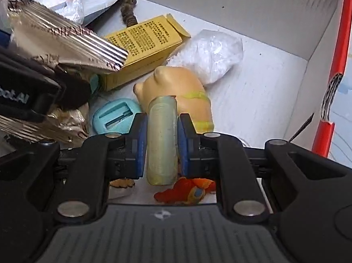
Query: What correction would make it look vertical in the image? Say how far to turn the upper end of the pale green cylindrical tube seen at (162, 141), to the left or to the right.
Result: 0 degrees
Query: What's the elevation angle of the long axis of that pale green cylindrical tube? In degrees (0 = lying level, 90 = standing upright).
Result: 0 degrees
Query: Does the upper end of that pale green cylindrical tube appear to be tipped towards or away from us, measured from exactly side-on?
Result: away from us
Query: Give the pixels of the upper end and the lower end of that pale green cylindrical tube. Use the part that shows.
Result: (162, 96) and (162, 185)
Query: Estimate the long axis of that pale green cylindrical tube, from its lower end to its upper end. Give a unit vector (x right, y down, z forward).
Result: [-0.02, -0.94, 0.34]
